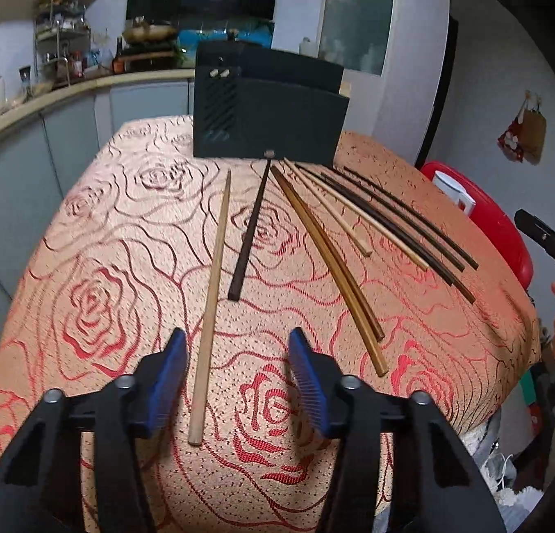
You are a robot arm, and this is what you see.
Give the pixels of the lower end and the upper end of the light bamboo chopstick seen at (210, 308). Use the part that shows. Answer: (195, 445) and (230, 170)
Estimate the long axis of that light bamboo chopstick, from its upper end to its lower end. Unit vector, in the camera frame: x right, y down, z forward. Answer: (0.07, 0.71, -0.70)
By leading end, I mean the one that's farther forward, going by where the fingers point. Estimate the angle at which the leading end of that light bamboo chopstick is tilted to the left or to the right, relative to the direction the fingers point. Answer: 3 deg right
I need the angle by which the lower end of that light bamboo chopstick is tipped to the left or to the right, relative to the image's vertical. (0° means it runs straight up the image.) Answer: 7 deg left
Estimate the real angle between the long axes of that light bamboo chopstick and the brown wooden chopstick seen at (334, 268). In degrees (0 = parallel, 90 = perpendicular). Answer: 12 deg
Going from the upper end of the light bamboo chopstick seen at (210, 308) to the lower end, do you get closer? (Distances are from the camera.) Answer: yes
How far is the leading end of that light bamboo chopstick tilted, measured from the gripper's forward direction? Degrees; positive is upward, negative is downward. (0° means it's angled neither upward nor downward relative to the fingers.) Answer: 31
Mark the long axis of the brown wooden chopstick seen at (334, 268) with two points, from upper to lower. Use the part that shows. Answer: (272, 167) and (384, 375)
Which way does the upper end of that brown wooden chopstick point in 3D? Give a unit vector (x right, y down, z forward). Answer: (-0.27, -0.71, 0.65)
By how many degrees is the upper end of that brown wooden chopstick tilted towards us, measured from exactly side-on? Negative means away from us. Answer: -44
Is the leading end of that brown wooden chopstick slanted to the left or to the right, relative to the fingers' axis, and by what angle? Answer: 10 deg left
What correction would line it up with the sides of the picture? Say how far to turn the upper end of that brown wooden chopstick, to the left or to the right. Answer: turn it 28 deg right
